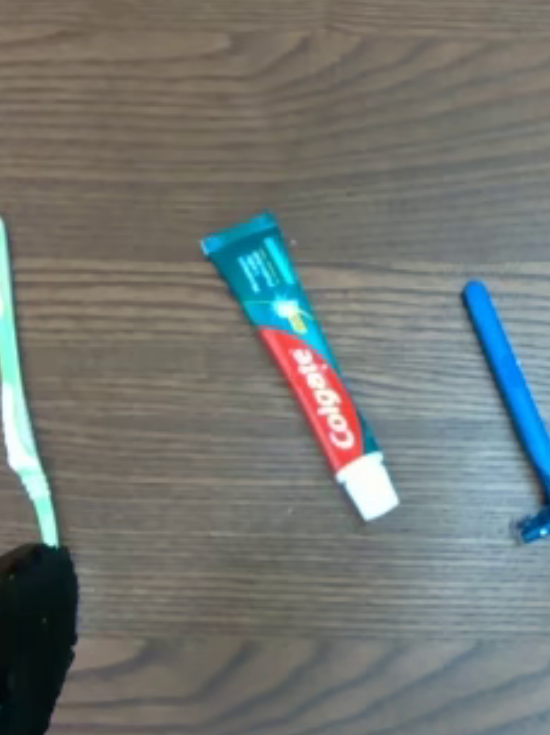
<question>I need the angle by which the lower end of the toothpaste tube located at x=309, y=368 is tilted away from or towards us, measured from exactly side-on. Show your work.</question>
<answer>Ends: lower x=385, y=511; upper x=233, y=225
Axis, upper to lower (right, down, forward): (0.43, 0.84, -0.35)
Result: towards by 20 degrees</answer>
